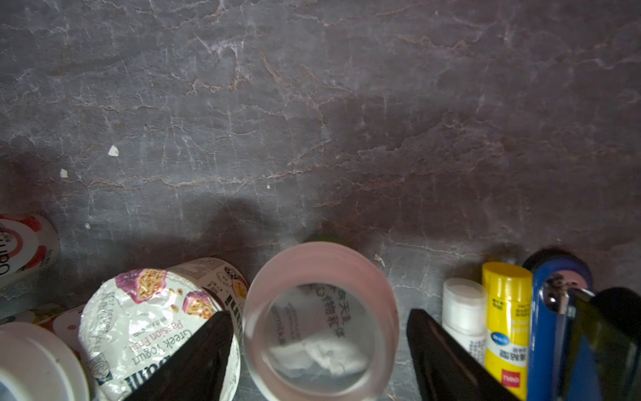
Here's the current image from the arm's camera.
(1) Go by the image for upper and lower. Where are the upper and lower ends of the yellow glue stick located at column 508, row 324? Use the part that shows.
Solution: column 507, row 263 and column 509, row 395
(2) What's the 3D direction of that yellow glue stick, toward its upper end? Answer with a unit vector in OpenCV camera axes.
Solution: x=-0.05, y=-1.00, z=-0.05
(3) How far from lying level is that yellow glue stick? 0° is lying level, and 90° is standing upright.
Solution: 4°
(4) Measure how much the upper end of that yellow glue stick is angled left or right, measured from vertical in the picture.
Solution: left by 1°
